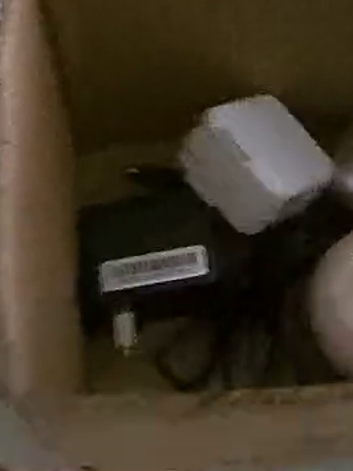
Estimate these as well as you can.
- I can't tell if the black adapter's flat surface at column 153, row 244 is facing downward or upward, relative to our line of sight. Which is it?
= Up
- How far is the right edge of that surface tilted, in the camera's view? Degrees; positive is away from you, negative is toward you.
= -12
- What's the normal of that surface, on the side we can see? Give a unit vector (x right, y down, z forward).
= [-0.16, -0.47, -0.87]
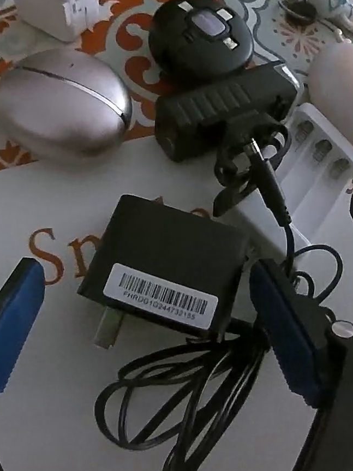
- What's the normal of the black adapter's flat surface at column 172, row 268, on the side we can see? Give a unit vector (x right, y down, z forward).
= [0.10, -0.33, -0.94]
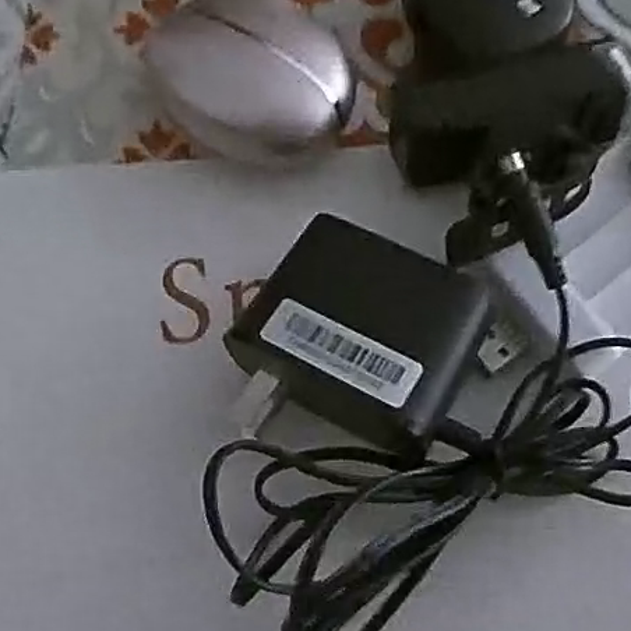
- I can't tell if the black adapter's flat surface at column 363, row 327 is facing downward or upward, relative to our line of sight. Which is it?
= Up
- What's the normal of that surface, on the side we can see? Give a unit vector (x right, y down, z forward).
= [-0.06, -0.49, -0.87]
